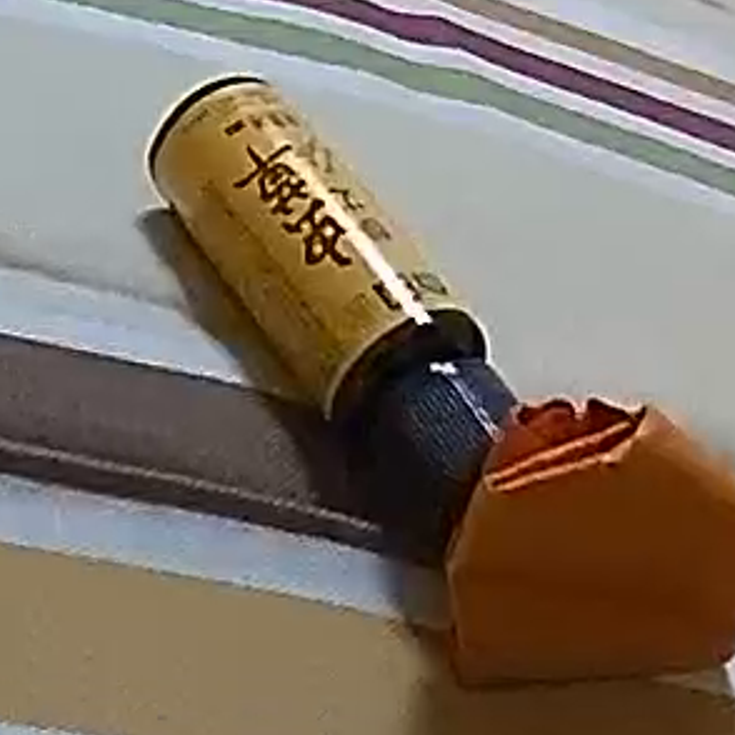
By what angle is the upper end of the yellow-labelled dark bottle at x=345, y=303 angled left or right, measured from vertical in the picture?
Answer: Left by 34 degrees.
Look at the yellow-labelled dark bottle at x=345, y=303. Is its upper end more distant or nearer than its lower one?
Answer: More distant.
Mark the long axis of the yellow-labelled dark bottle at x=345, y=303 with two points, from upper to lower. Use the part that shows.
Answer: x=192, y=93 and x=486, y=521
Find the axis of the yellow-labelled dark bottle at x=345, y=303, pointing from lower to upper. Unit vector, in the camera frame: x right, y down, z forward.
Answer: x=-0.50, y=-0.73, z=0.47
